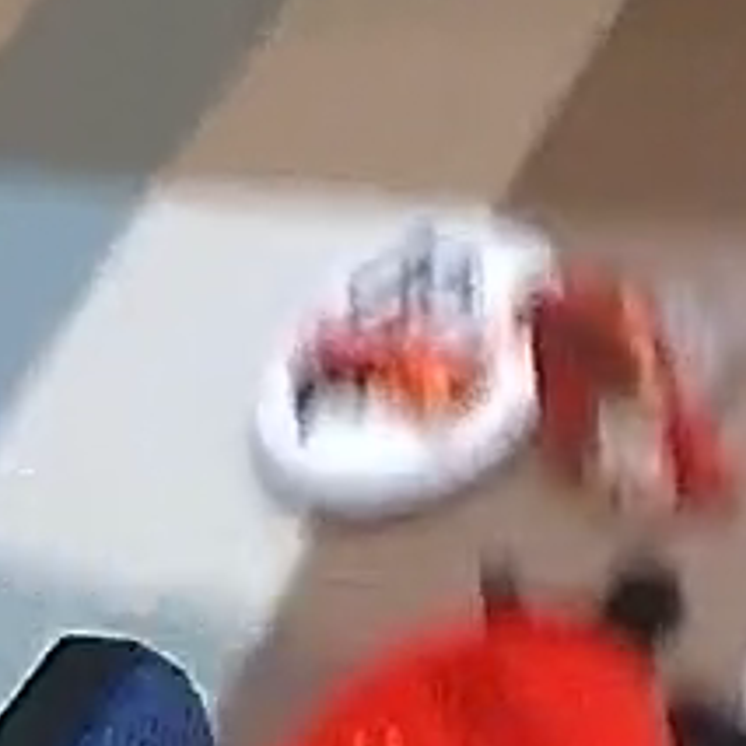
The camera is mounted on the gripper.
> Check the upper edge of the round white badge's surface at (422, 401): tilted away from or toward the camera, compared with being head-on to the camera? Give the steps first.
Normal (right, down, forward): x=-0.41, y=-0.66, z=-0.63
Result: Away.
